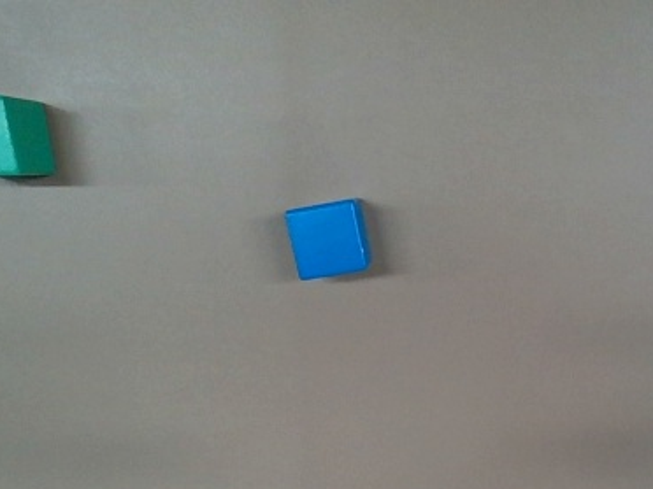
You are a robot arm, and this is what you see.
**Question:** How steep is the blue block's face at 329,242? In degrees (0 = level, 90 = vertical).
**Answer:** 3 deg.

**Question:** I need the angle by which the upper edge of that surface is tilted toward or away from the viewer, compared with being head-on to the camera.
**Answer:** 7 deg toward.

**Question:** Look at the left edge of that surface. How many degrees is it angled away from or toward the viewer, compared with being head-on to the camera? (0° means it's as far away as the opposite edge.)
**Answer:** 10 deg away.

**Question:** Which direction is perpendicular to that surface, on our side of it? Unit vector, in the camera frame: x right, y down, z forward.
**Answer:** x=-0.18, y=0.13, z=-0.98

